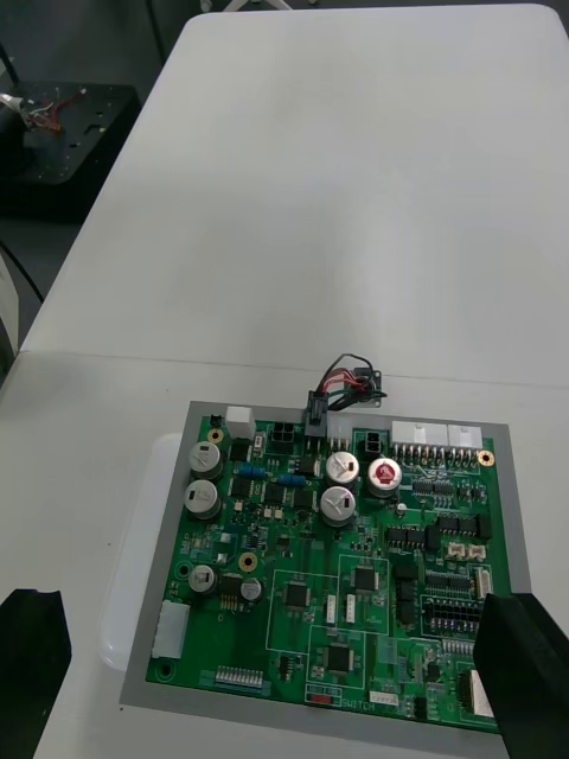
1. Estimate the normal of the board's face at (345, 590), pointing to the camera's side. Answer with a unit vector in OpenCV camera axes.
(-0.06, -0.49, -0.87)
